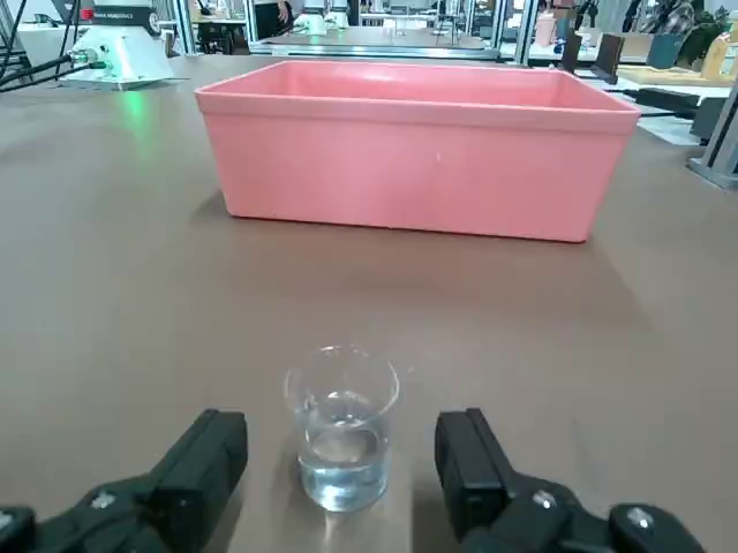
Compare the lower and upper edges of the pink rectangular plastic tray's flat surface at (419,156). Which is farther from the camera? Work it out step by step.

Normal (right, down, forward): (-0.14, 0.59, -0.80)
Result: lower

